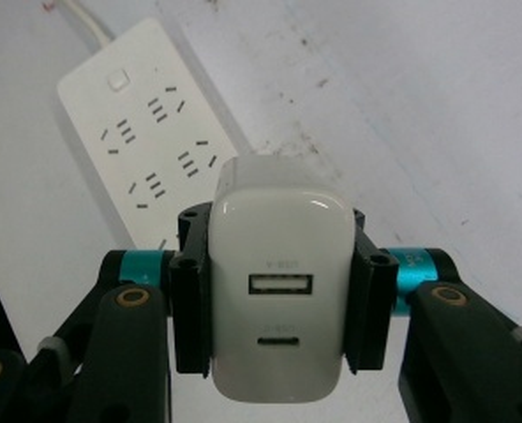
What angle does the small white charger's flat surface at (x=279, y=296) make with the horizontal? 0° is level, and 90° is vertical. 22°
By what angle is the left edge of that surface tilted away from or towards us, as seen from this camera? Towards us by 6°
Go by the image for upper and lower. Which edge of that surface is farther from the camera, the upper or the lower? The lower edge
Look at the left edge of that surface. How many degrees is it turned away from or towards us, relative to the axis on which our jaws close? Away from us by 2°
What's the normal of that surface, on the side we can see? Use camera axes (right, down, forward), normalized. x=0.06, y=0.27, z=-0.96
